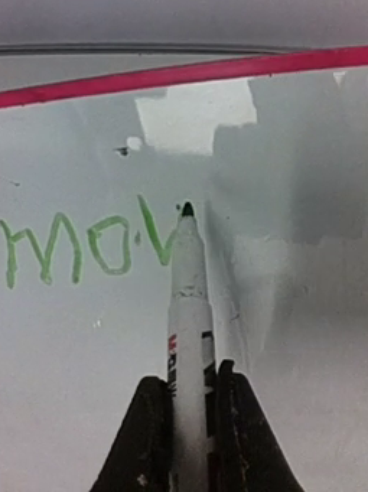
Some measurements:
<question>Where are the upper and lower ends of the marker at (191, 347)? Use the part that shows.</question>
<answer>(189, 202) and (192, 491)</answer>
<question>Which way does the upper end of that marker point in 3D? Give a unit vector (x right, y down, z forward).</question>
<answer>x=0.01, y=-0.57, z=0.82</answer>
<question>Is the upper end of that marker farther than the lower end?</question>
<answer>Yep</answer>
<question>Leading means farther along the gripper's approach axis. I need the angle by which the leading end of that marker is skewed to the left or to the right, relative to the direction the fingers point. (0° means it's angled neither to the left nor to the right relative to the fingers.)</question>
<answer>0°</answer>
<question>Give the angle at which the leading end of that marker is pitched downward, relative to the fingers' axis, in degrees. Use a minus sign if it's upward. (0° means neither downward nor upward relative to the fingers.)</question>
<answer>3</answer>
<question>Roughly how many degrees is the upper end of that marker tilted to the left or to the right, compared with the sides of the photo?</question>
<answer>1° left</answer>
